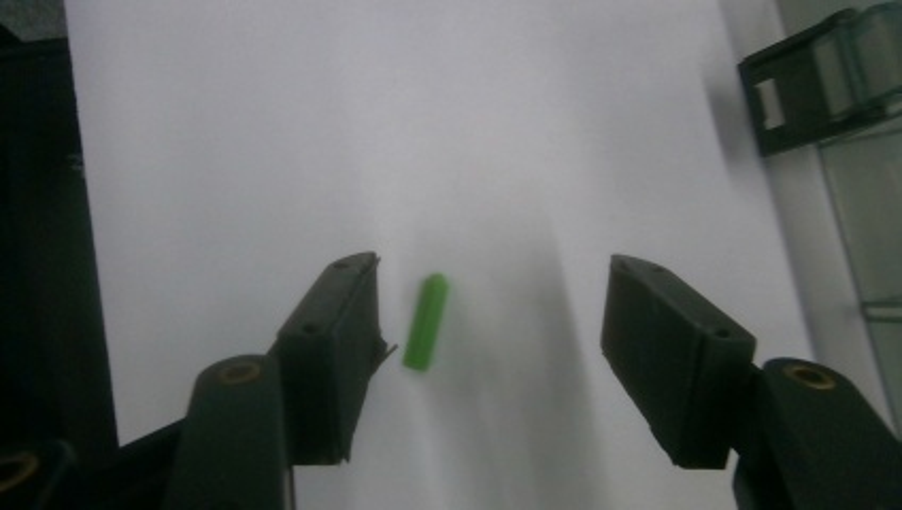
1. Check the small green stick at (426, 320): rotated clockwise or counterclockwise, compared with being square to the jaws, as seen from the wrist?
CW.
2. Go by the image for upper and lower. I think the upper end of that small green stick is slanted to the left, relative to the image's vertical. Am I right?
No.
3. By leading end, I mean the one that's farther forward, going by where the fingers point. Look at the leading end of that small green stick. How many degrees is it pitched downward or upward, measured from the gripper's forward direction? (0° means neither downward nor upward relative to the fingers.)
Up by 67 degrees.
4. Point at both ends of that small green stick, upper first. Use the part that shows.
(439, 273) and (414, 369)
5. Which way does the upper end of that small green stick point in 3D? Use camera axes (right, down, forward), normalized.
(0.25, -0.97, 0.09)
